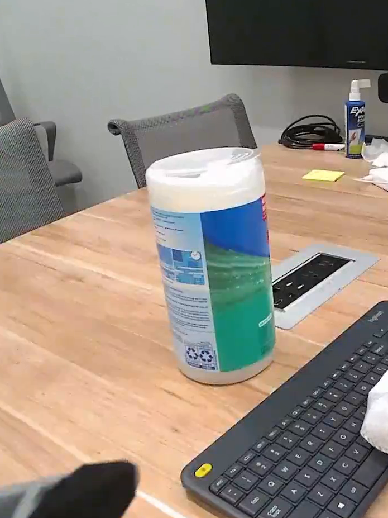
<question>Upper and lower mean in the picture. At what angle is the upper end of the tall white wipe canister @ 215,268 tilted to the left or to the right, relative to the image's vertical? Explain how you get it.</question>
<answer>Ends: upper 203,149; lower 227,383
Result: 6° to the left</answer>
